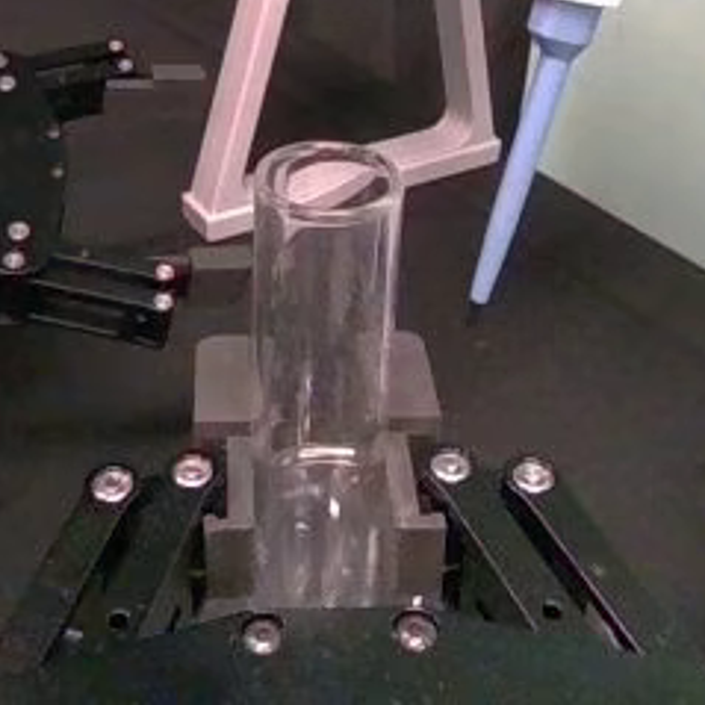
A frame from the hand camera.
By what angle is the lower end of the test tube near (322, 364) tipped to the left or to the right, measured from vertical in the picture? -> 1 degree left.
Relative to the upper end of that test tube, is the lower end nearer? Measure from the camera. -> Nope.
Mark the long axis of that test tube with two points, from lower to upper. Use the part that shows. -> (318, 609) and (325, 143)
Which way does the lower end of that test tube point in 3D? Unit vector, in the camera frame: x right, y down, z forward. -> [-0.03, 0.88, 0.48]
